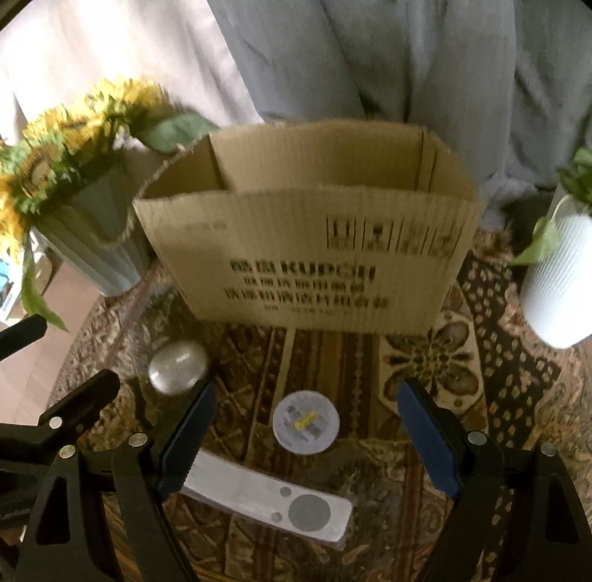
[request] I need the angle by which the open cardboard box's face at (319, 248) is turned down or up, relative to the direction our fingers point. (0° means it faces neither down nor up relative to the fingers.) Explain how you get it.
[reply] Normal (right, down, forward): x=-0.16, y=0.78, z=-0.60
Fingers: x=0.03, y=-0.20, z=0.98
Result: 41° down
